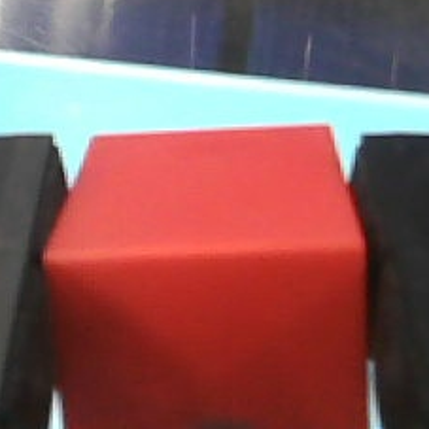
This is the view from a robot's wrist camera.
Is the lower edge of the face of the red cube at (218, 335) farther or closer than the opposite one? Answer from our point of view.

farther

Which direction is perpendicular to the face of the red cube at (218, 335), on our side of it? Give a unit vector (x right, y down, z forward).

[0.01, 0.56, -0.83]

